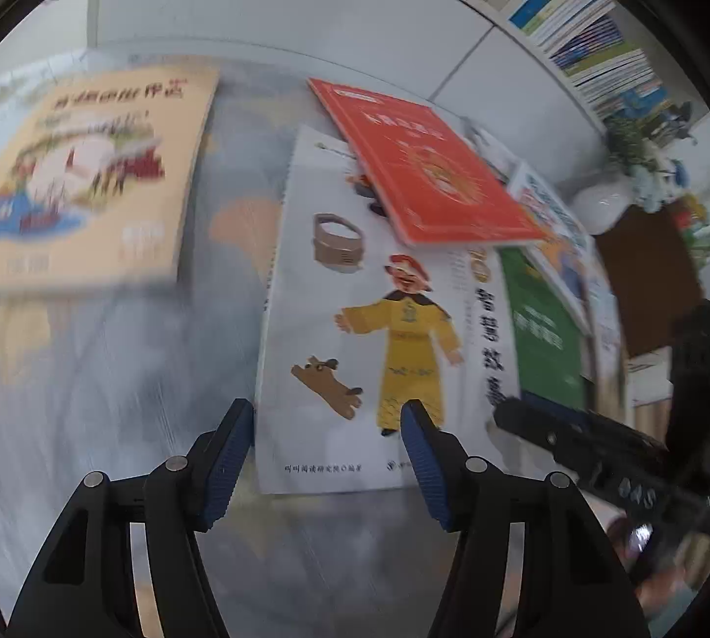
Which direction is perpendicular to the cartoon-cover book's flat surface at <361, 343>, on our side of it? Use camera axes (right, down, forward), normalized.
x=0.41, y=-0.36, z=-0.84

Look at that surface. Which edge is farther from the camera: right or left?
right

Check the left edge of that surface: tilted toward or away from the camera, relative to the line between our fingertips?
toward

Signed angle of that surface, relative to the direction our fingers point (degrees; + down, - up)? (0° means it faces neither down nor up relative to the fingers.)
-36

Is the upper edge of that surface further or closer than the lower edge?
further

